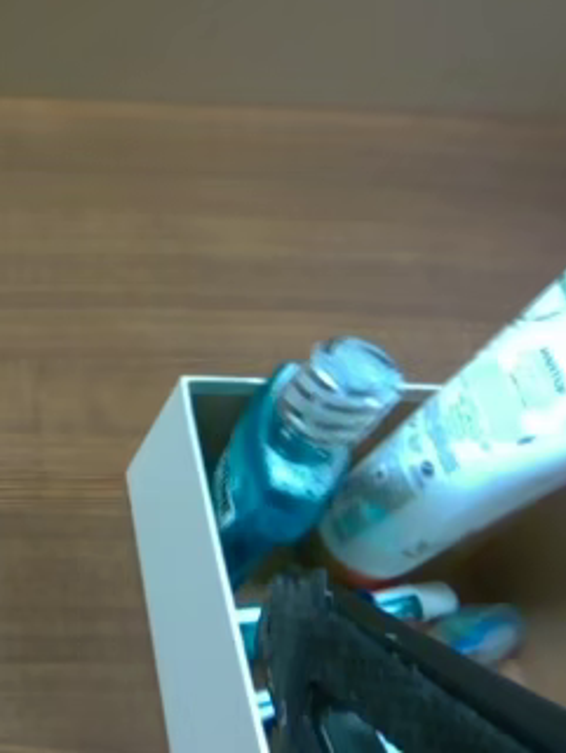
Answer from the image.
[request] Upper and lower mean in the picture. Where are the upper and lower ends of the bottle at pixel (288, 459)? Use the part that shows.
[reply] (362, 340) and (216, 573)
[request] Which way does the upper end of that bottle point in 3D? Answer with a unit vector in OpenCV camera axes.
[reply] (0.40, -0.77, -0.49)
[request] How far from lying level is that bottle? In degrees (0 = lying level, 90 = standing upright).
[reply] 72°
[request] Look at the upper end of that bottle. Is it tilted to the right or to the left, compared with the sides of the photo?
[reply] Right
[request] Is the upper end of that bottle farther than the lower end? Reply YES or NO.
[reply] NO
